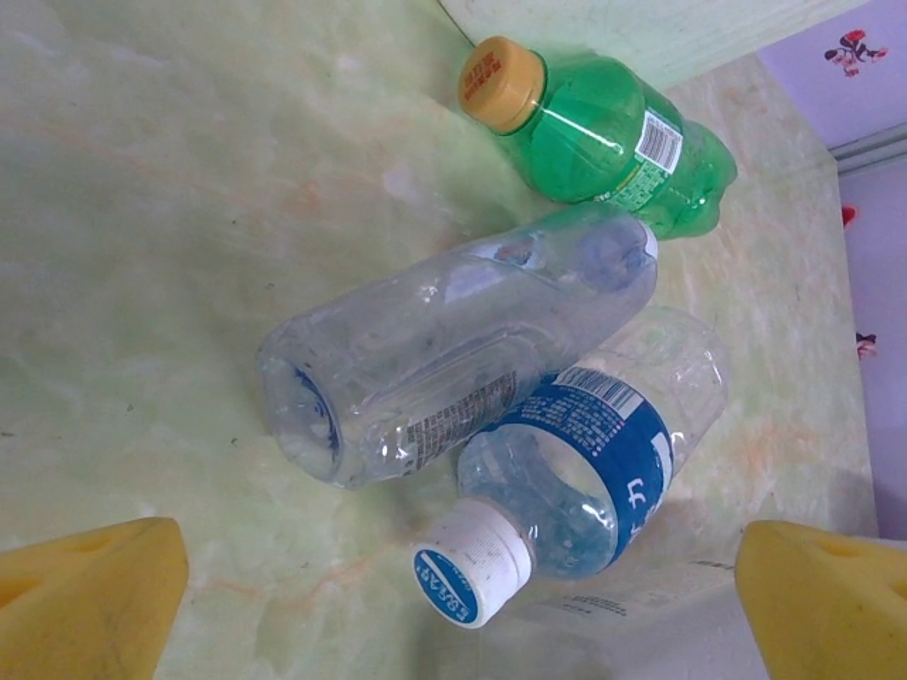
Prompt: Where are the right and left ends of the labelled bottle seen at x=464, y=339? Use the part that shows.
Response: x=651, y=232 and x=280, y=444

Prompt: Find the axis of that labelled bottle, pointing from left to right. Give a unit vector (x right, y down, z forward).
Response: (0.67, -0.38, 0.63)

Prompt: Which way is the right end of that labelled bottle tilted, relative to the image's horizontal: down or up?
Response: up

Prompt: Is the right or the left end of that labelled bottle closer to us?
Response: the left end

